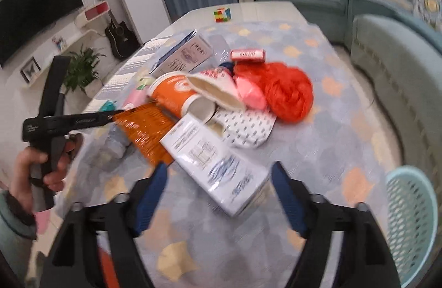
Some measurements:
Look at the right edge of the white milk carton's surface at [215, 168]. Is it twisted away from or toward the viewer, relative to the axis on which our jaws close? toward the viewer
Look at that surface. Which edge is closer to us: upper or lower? the lower edge
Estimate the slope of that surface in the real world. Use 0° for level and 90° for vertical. 5°
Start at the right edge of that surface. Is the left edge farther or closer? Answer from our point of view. farther
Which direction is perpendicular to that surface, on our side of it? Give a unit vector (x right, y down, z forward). x=-0.24, y=-0.48, z=-0.84
